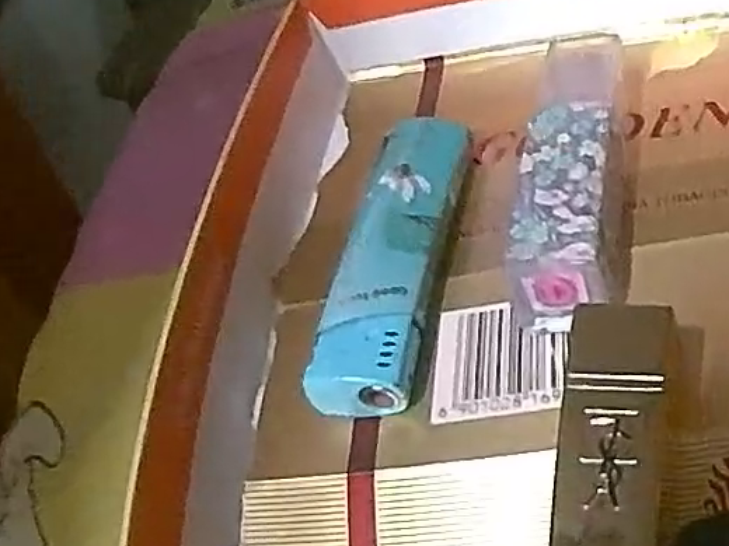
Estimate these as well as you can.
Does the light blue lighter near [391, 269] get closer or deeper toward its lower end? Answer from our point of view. closer
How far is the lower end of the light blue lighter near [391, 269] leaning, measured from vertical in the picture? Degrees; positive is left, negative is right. 15
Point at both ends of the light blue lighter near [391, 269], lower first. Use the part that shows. [355, 425] and [438, 115]
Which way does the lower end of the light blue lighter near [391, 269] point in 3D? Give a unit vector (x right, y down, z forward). [-0.24, 0.75, -0.62]
